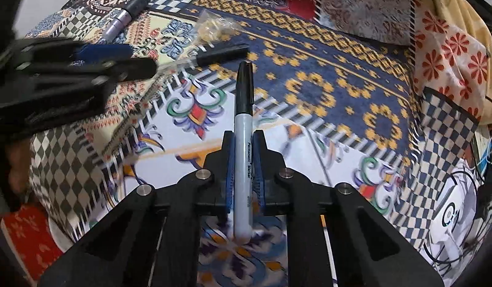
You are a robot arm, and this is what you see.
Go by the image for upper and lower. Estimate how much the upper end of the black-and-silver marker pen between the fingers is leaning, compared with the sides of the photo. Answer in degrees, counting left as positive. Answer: -1
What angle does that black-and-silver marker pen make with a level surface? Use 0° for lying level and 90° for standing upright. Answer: 6°
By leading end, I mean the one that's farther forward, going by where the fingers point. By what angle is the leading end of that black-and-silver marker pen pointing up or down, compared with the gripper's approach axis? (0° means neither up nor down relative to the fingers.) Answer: 36° up
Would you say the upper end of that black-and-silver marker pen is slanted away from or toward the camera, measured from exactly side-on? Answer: away from the camera
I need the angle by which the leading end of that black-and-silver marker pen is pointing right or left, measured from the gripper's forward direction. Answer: 1° right
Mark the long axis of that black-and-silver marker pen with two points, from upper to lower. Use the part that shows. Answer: (244, 61) and (242, 244)
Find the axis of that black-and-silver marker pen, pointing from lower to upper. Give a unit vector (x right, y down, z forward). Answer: [0.00, -0.92, 0.39]
